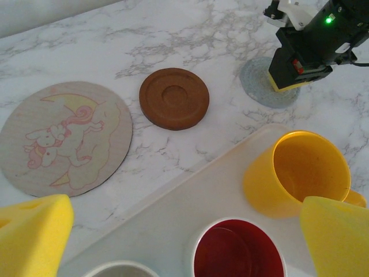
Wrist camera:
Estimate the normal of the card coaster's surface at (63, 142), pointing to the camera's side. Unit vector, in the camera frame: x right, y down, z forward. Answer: x=0.09, y=-0.42, z=-0.90
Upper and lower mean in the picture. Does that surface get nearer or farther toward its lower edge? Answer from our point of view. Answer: Nearer.
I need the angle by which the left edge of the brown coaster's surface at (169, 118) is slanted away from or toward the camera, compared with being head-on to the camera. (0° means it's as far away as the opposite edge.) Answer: 3 degrees toward.
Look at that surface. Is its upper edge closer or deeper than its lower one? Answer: Deeper.
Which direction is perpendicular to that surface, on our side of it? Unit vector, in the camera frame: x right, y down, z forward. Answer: x=0.10, y=-0.40, z=-0.91
